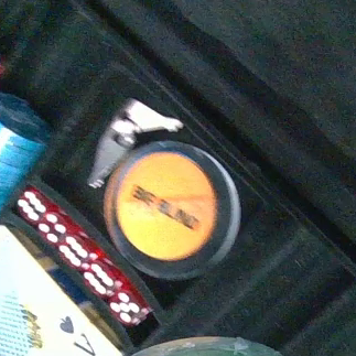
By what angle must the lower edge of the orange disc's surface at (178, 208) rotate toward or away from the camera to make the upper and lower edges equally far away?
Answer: 0 deg.
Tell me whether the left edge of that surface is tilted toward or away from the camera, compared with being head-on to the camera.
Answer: Away from the camera.
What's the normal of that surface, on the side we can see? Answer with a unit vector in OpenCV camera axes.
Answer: (-0.32, -0.06, -0.94)
